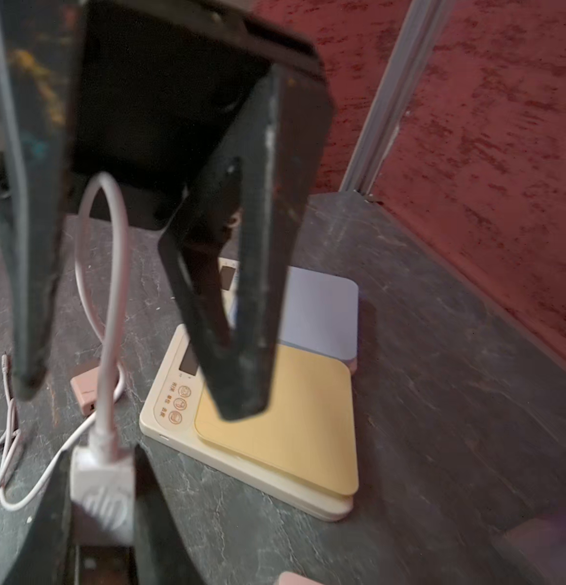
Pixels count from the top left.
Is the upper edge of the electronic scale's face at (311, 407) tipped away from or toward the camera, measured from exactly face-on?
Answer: away
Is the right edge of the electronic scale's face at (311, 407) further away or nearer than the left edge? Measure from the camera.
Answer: further away
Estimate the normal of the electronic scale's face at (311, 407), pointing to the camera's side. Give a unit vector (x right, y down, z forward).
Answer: (0.23, -0.74, -0.63)
